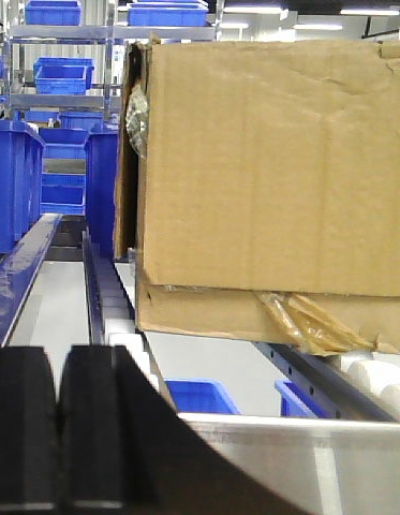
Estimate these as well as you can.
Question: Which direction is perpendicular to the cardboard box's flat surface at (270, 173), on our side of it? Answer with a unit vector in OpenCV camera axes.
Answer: [0.12, 0.11, -0.99]

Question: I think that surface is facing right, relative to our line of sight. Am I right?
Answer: yep

